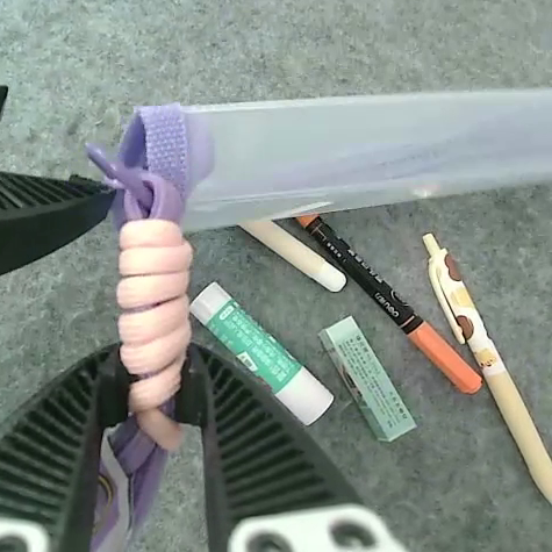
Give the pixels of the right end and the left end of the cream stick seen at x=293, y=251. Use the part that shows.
x=343, y=287 and x=244, y=217

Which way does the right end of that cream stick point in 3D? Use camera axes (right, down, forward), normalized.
x=0.80, y=0.59, z=-0.07

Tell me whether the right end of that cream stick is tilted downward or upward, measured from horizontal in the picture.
Down.

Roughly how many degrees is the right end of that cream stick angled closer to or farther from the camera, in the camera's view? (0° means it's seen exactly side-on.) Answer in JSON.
{"direction": "closer", "degrees": 4}

